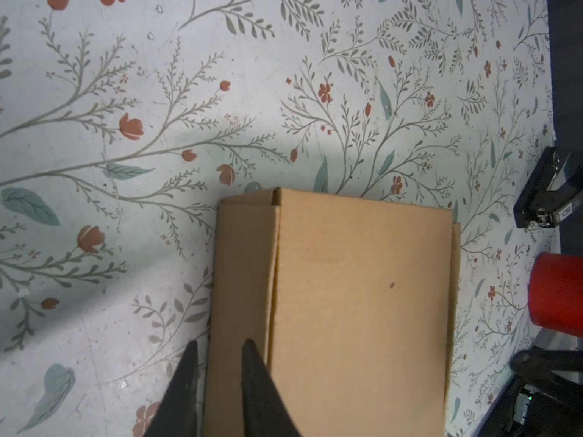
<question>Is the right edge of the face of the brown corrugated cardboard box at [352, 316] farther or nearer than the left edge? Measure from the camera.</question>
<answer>Farther</answer>
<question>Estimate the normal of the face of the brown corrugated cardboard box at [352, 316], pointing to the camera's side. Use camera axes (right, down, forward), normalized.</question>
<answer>[0.66, 0.05, -0.75]</answer>
